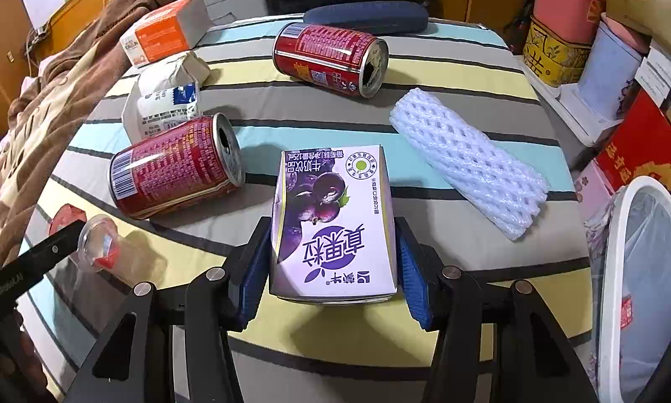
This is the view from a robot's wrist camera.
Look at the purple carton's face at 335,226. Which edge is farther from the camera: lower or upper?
Upper.
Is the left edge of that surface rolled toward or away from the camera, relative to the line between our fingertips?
Away.
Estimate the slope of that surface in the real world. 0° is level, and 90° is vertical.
4°.
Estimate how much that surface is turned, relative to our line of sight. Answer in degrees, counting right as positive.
-7
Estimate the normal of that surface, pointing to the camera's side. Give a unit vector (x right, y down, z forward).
(-0.11, -0.40, -0.91)
